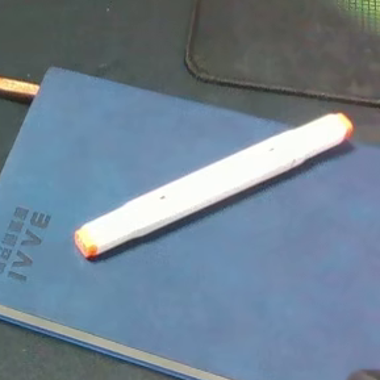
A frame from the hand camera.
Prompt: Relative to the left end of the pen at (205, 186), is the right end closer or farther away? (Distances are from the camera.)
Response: farther away

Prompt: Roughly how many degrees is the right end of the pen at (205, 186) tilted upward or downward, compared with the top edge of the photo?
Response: up by 24 deg

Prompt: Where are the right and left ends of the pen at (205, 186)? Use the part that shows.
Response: (350, 121) and (76, 245)

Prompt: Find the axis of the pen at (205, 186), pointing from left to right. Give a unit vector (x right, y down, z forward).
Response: (0.81, -0.38, 0.44)

